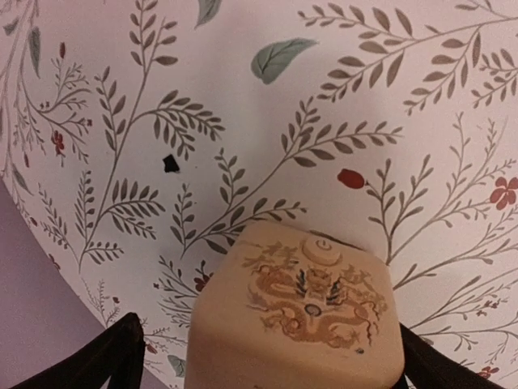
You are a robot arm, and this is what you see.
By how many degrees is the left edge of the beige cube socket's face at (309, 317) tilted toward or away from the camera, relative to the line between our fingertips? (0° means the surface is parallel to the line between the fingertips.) Toward by 13°.
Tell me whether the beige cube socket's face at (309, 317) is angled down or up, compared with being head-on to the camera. Up.
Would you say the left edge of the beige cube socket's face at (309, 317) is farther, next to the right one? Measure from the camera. No.
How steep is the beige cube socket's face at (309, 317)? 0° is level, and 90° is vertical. 84°.
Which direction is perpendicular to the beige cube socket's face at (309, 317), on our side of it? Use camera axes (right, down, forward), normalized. x=0.23, y=-0.83, z=-0.51
